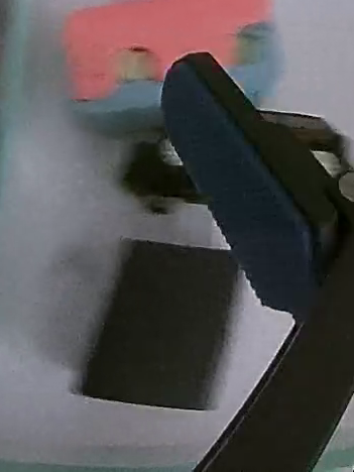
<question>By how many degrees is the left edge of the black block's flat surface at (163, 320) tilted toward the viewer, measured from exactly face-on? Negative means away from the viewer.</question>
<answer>6</answer>
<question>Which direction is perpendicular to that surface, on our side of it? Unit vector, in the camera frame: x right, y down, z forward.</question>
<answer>x=0.11, y=0.00, z=-0.99</answer>
